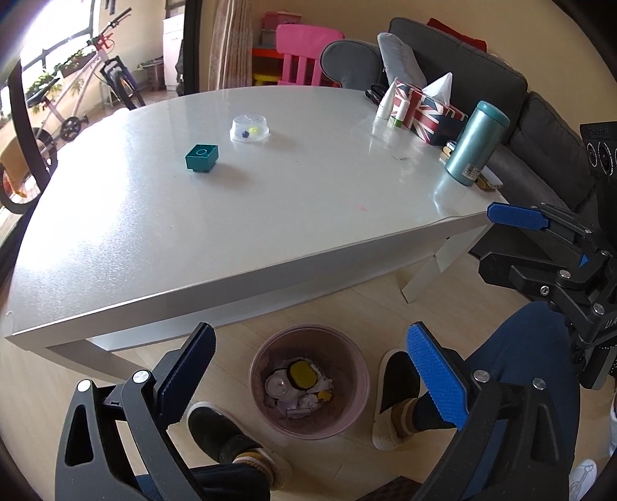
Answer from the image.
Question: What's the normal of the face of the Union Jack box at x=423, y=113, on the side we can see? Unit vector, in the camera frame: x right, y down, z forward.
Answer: (-0.89, 0.27, -0.36)

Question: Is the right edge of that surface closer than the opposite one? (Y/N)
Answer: Y

